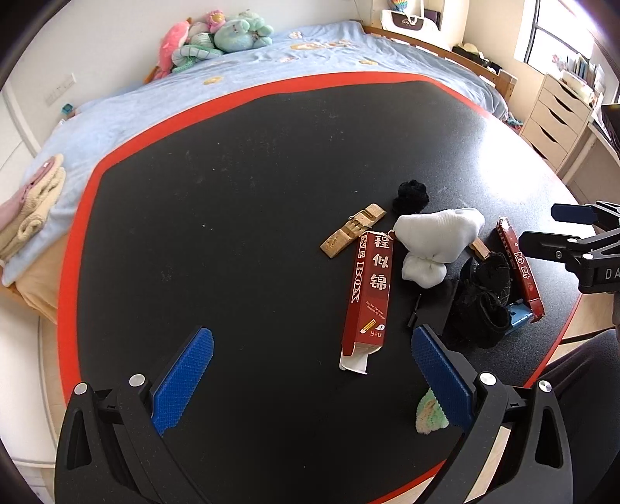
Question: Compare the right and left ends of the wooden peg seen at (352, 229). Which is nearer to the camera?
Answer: the left end

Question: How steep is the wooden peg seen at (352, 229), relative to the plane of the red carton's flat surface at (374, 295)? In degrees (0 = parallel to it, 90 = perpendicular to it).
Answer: 4°

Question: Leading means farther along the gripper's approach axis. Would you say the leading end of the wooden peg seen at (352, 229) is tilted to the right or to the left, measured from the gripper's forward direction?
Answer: to the right

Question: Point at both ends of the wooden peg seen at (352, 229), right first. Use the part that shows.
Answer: (380, 205) and (324, 253)

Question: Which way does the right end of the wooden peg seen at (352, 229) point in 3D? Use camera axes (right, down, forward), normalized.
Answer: [0.75, -0.62, 0.23]

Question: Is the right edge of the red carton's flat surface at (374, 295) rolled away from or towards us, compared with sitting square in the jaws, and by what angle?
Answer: 3° towards us

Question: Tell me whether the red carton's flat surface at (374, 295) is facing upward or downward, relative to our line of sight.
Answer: upward

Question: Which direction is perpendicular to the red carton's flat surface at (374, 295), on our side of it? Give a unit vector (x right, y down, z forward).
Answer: [-0.05, -0.50, -0.87]

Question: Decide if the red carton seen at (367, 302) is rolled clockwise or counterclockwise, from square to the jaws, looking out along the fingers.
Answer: clockwise

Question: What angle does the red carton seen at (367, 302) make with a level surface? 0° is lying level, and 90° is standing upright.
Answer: 0°

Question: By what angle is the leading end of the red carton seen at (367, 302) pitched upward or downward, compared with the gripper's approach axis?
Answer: 48° upward

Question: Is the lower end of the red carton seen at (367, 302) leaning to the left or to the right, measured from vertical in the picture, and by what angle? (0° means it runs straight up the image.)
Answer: 8° to the left

